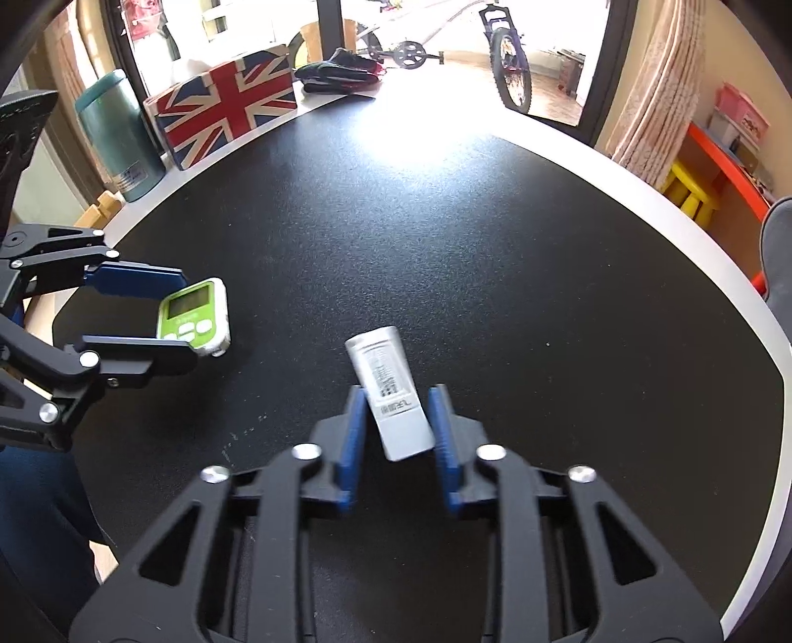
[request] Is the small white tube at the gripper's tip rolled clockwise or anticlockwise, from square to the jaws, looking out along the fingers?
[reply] Anticlockwise.
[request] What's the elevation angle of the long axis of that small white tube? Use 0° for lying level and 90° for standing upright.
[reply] 1°.
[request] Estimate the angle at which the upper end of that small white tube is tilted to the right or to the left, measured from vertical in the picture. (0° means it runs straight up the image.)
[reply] 21° to the left.
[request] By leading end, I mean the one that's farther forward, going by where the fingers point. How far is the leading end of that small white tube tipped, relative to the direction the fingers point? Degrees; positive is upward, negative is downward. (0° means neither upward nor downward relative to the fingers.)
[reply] 44
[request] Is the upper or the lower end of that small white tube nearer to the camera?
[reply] The lower end.
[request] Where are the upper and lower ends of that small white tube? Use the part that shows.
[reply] 367,331 and 415,455
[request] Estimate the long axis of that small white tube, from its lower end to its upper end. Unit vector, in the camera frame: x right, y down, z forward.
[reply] (-0.35, -0.81, 0.48)
